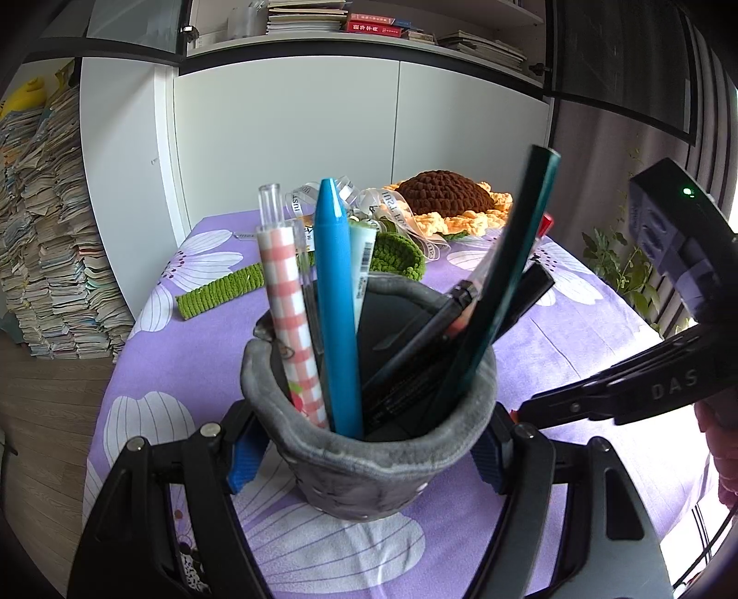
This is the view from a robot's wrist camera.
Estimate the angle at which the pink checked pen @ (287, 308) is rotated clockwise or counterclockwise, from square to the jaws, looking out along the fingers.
counterclockwise by 8 degrees

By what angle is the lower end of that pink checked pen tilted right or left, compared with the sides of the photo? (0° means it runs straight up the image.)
right by 11 degrees

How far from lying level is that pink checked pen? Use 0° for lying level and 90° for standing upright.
64 degrees

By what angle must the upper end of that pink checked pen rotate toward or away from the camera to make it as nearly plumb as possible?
turn it toward the camera by 26 degrees

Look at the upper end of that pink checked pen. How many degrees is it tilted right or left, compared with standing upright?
left by 2 degrees

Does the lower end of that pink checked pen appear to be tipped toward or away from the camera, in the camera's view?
away from the camera

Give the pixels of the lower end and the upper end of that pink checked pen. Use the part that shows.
(317, 429) and (269, 184)

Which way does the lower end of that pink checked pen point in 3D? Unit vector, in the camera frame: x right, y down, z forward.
(0.12, 0.97, 0.23)

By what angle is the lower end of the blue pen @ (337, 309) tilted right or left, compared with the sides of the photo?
right by 4 degrees

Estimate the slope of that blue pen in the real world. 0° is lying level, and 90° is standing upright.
67 degrees

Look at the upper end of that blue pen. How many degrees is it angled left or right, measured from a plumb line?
left by 3 degrees

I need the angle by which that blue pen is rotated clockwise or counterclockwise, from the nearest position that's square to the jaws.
counterclockwise by 2 degrees

